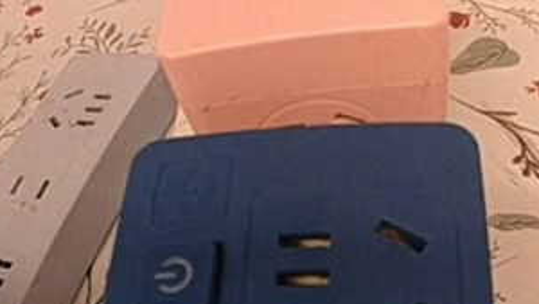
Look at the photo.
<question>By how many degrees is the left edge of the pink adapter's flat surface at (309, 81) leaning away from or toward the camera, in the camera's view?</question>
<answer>3 degrees toward</answer>
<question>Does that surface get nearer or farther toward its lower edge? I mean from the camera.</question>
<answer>Farther</answer>
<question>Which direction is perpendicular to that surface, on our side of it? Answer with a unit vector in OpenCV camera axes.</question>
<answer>x=0.00, y=0.70, z=-0.71</answer>
